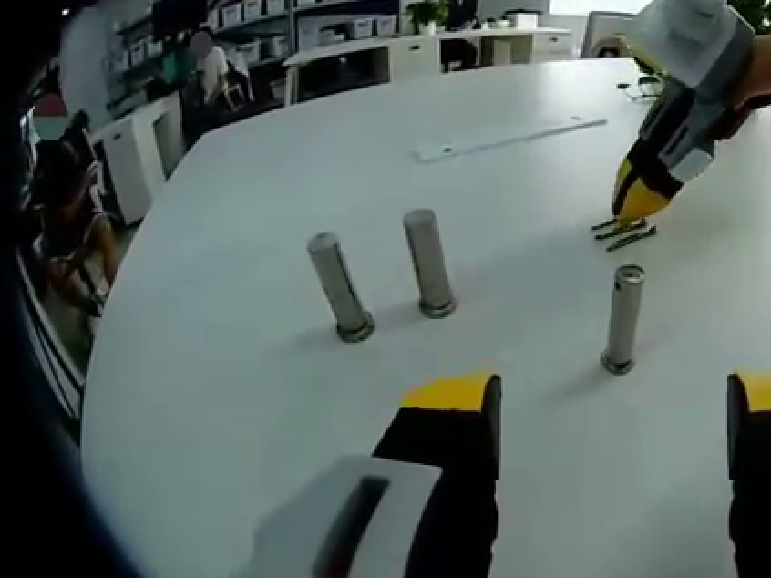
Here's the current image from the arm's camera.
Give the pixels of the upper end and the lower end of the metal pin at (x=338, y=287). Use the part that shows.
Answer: (x=319, y=233) and (x=361, y=340)
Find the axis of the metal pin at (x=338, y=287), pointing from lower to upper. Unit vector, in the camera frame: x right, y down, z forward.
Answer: [-0.25, -0.77, -0.59]
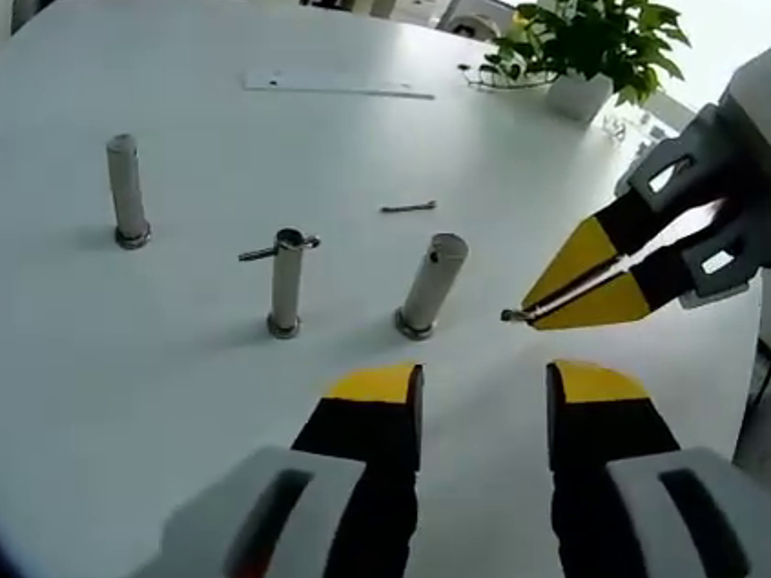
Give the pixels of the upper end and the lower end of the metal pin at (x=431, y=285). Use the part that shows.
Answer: (x=455, y=235) and (x=406, y=335)
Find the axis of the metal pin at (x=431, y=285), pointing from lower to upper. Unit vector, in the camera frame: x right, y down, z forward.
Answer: [0.26, -0.66, -0.71]
